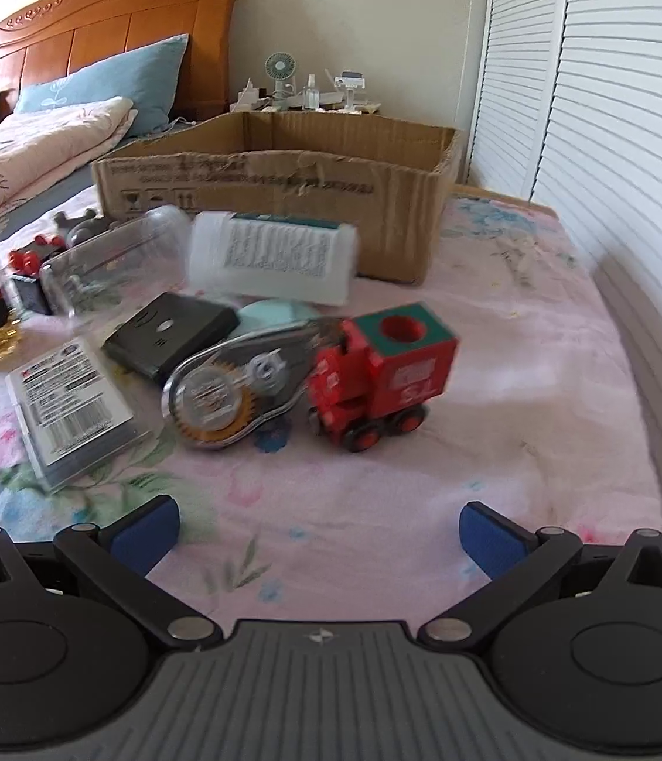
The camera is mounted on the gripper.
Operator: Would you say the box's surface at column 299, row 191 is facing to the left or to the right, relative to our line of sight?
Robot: to the left
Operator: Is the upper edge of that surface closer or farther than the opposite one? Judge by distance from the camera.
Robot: closer
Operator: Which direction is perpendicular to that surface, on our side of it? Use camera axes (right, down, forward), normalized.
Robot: (-0.29, 0.63, -0.72)
